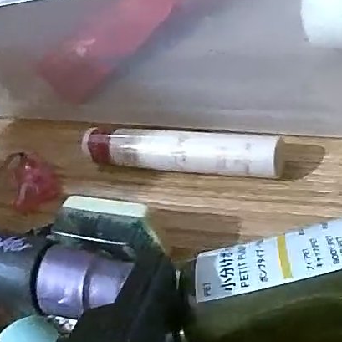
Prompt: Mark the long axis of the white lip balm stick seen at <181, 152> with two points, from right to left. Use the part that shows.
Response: <282, 160> and <81, 144>

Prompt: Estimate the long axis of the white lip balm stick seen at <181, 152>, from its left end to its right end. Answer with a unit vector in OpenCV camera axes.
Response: [0.87, 0.08, -0.48]

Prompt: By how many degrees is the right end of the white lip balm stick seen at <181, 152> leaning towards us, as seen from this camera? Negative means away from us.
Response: 29

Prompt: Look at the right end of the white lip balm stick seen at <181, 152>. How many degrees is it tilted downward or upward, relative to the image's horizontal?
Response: 5° downward

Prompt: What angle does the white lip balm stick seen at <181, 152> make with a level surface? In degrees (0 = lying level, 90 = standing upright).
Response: 1°

